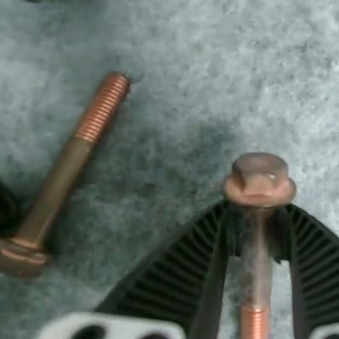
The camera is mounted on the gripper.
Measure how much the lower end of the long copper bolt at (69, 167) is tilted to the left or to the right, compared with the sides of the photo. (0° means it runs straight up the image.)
28° left
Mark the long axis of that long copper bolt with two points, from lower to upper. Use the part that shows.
(12, 274) and (120, 73)
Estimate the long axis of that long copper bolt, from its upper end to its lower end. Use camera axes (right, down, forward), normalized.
(-0.40, 0.91, -0.11)
